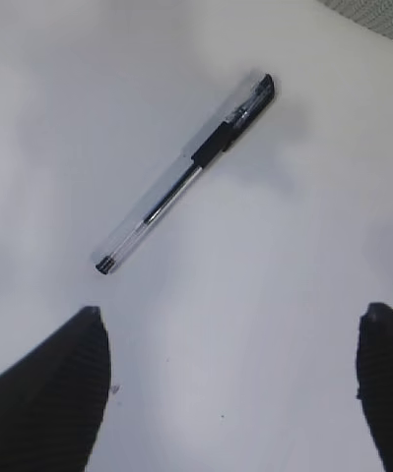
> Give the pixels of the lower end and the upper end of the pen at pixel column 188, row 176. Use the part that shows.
column 100, row 272 and column 274, row 80
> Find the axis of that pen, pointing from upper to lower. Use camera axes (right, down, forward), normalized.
[-0.67, 0.74, 0.07]
